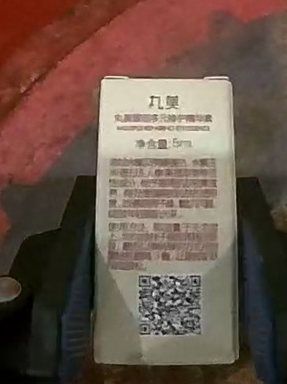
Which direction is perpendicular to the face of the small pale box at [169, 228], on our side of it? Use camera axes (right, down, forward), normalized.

[-0.03, -0.14, -0.99]

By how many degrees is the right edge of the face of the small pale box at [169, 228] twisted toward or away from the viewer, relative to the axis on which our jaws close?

0°.

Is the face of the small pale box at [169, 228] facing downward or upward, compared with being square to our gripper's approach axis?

Upward.

